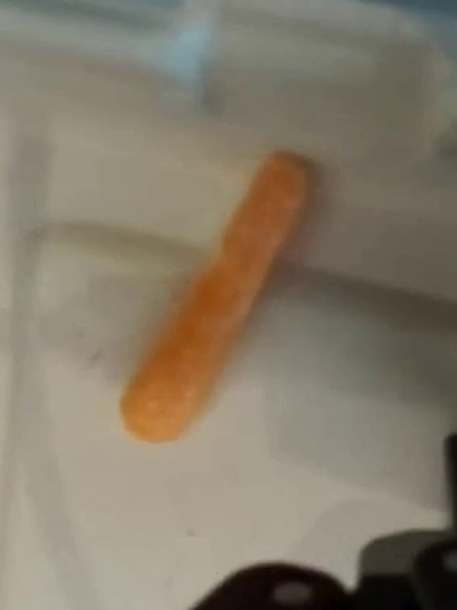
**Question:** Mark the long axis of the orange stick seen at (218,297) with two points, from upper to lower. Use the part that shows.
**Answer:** (295,155) and (142,439)

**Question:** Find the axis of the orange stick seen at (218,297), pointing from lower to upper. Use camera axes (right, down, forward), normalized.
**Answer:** x=0.46, y=-0.84, z=-0.28

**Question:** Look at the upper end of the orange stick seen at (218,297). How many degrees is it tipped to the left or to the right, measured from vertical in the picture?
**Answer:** 28° right

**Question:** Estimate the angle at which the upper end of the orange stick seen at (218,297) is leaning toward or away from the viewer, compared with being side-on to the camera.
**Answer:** 17° toward

